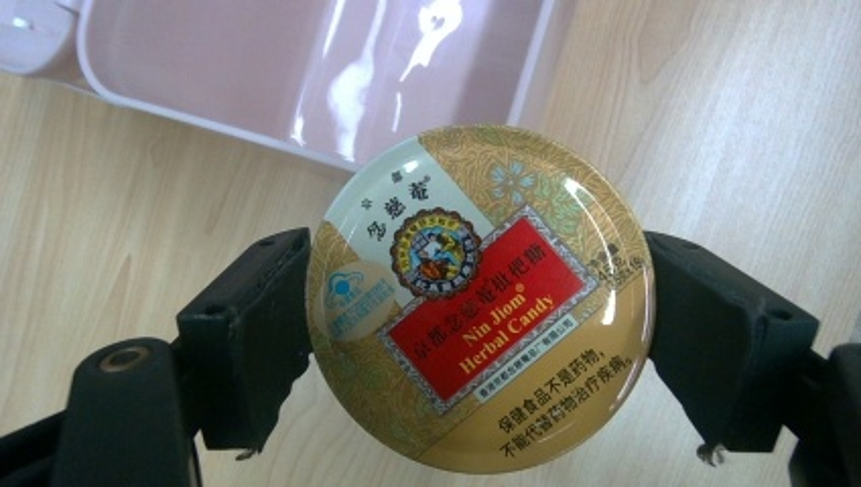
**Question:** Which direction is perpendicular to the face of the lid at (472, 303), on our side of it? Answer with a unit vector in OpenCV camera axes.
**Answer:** [-0.09, 0.08, -0.99]

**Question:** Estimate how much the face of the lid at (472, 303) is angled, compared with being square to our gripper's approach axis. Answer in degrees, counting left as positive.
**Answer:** 5

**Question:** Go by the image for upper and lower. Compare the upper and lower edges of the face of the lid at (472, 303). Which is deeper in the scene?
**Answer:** Lower

